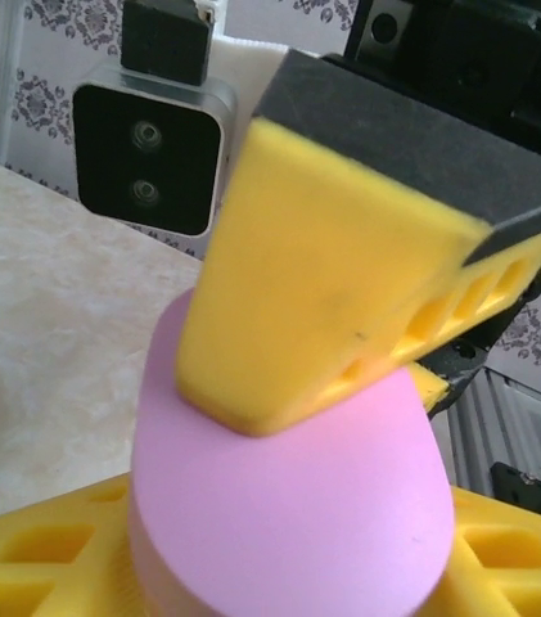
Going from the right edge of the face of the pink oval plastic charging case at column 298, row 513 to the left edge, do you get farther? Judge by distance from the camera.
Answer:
nope
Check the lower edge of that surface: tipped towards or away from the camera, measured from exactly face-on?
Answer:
towards
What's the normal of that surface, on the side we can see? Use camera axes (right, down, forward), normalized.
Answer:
x=0.14, y=-0.73, z=-0.67
